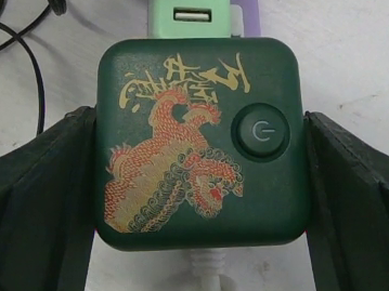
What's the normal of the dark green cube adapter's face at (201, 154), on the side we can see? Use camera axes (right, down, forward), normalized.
[0.00, -0.15, -0.99]

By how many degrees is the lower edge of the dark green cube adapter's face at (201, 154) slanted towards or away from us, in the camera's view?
8° towards

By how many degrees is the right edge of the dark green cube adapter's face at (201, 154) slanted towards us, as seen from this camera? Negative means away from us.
-1

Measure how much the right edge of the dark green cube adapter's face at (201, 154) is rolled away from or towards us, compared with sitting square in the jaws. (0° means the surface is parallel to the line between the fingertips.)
1° away

